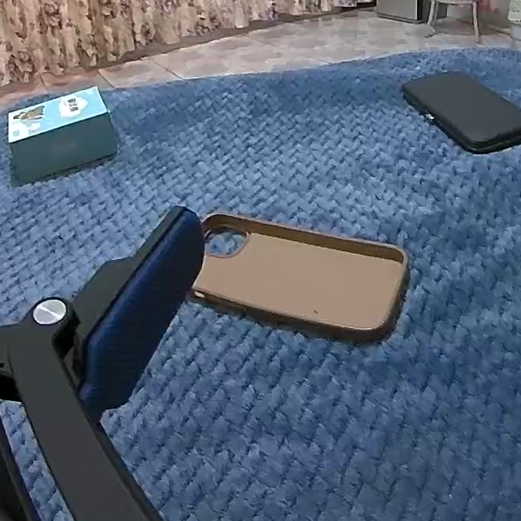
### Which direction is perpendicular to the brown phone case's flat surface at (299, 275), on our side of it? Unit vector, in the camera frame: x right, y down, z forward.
x=-0.16, y=-0.74, z=-0.65

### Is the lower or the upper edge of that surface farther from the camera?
Upper.

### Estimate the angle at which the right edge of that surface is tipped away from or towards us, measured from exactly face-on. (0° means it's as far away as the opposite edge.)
10° towards.

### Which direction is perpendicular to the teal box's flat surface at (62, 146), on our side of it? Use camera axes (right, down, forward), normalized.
x=0.46, y=0.54, z=-0.70

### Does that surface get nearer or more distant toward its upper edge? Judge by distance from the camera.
Nearer.

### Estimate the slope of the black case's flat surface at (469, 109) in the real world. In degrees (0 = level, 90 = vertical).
4°.

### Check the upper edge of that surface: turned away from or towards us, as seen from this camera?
Away.

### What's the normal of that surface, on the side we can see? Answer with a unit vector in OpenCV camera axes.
x=-0.21, y=-0.69, z=-0.69

